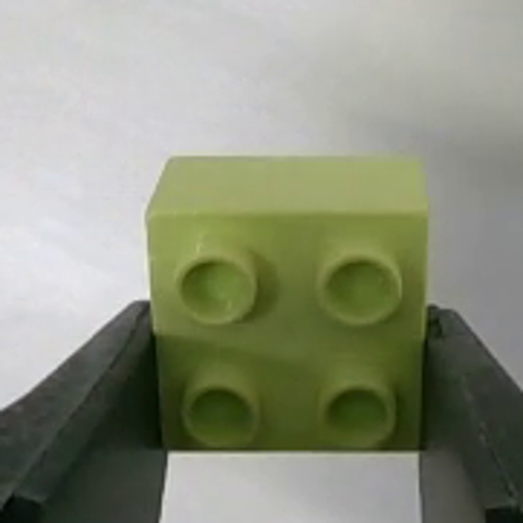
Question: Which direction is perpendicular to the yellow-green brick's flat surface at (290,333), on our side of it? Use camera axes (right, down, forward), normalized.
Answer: (-0.04, 0.41, -0.91)

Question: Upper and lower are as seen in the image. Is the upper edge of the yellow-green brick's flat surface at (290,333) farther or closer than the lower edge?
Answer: Closer.

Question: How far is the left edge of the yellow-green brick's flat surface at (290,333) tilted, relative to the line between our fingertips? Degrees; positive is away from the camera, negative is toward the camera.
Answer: -1

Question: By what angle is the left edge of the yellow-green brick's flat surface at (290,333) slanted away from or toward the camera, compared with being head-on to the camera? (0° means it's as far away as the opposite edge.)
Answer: 1 degree away.

